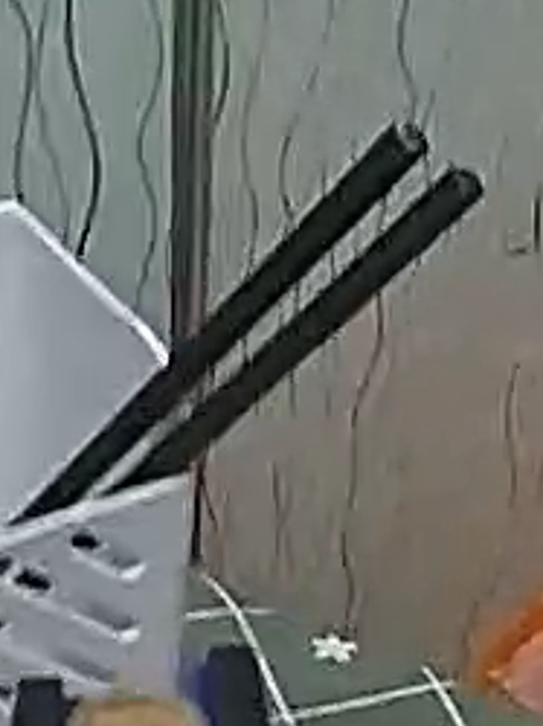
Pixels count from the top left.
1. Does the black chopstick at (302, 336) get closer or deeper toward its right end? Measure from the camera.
Closer
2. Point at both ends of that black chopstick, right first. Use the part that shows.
(476, 174) and (127, 497)
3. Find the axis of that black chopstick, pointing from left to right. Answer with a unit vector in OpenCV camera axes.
x=0.65, y=-0.60, z=-0.47
